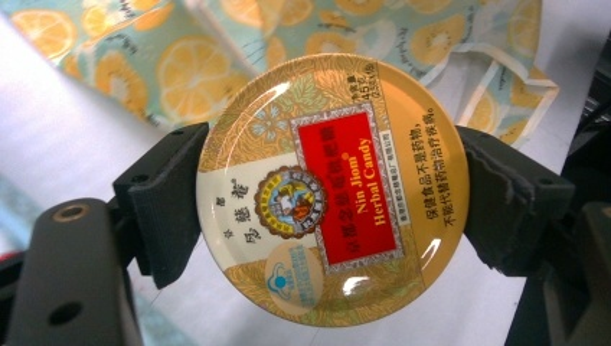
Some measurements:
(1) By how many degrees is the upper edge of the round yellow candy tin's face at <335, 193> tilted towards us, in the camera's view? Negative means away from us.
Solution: 5
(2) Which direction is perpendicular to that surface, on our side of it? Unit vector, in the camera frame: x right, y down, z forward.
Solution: [0.03, 0.02, -1.00]
